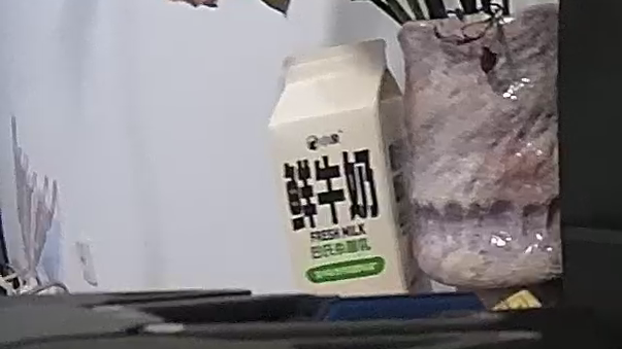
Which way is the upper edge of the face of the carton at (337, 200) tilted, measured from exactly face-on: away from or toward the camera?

toward

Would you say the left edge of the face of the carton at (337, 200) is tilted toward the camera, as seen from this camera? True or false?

false

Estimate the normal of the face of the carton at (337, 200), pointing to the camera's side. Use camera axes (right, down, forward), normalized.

(-0.34, 0.14, -0.93)

